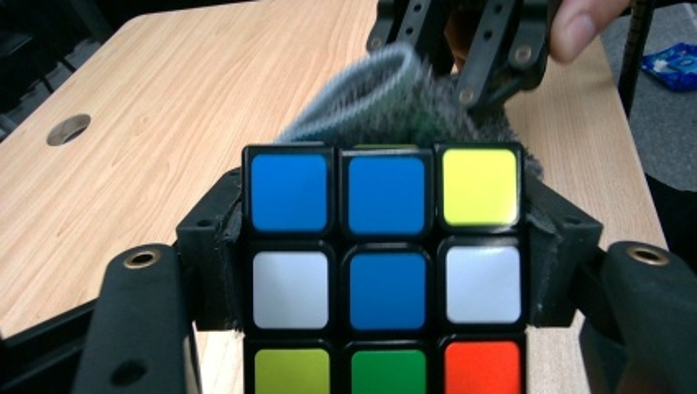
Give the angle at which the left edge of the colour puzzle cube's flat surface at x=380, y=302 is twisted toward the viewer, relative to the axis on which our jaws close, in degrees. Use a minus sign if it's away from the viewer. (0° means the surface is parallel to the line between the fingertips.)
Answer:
0
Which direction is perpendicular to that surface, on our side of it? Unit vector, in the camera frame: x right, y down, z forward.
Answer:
x=-0.01, y=-0.02, z=-1.00
